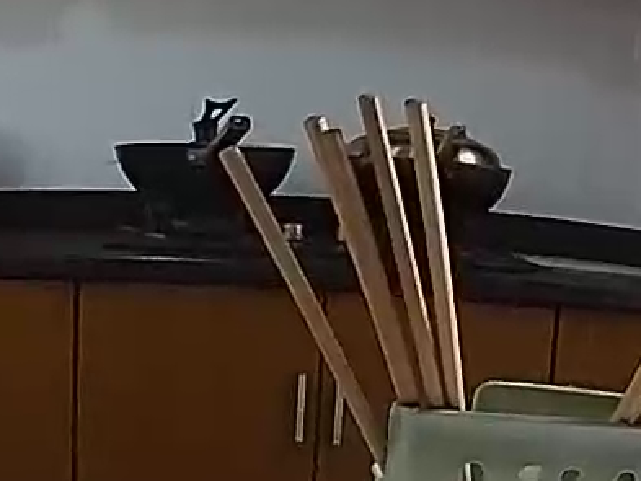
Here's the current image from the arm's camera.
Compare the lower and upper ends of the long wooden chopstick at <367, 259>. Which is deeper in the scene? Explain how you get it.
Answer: Ends: upper <317, 115>; lower <413, 404>
Axis, lower to upper (right, down, forward): x=-0.30, y=-0.87, z=-0.38
Result: Lower.
